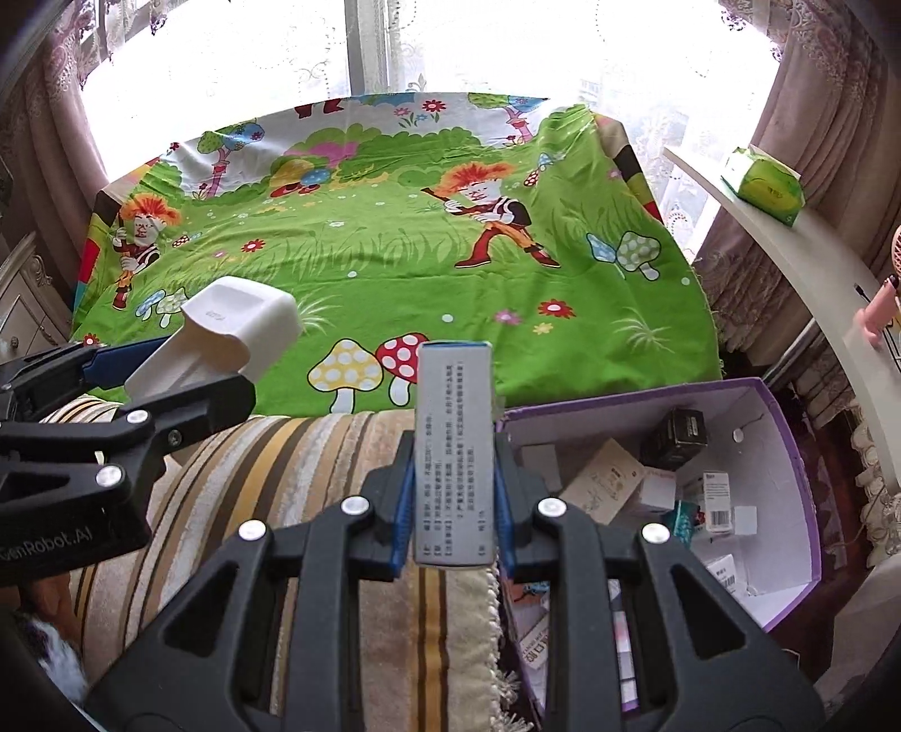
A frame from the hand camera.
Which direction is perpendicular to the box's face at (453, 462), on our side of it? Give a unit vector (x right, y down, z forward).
(-0.07, -0.39, -0.92)
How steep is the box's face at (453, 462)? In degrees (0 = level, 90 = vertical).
14 degrees
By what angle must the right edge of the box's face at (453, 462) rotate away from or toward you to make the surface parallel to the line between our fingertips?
turn it 4 degrees away from me
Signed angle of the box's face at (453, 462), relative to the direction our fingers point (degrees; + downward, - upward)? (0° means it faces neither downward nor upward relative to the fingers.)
-40
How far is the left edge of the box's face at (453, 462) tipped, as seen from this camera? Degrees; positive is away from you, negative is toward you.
4
